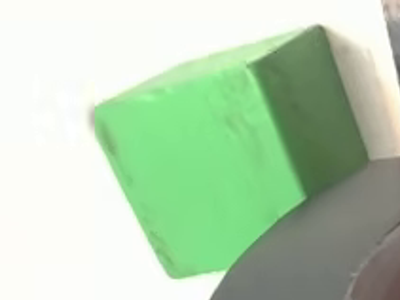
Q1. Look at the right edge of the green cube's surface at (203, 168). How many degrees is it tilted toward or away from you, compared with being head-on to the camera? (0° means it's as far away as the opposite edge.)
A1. Toward me by 28°

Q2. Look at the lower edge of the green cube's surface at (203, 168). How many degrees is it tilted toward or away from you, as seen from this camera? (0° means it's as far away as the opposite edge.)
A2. Away from me by 23°

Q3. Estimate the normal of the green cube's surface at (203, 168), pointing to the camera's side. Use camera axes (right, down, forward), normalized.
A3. [-0.45, 0.33, -0.83]

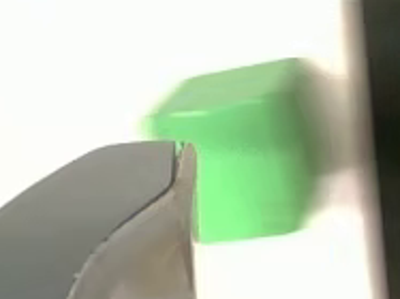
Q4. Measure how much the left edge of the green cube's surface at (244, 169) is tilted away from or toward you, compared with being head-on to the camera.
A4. Away from me by 14°

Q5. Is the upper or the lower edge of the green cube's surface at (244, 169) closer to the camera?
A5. The upper edge

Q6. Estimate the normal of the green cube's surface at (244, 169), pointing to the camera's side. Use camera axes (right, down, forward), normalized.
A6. [-0.27, 0.35, -0.90]

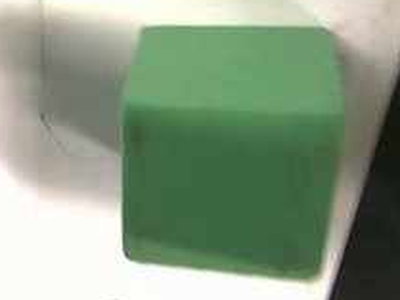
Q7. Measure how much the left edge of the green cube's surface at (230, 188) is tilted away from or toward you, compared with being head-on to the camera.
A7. Away from me by 2°

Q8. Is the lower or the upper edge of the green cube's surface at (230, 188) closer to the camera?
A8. The upper edge

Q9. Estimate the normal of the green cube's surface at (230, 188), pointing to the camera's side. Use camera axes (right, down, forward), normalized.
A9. [-0.06, 0.51, -0.86]

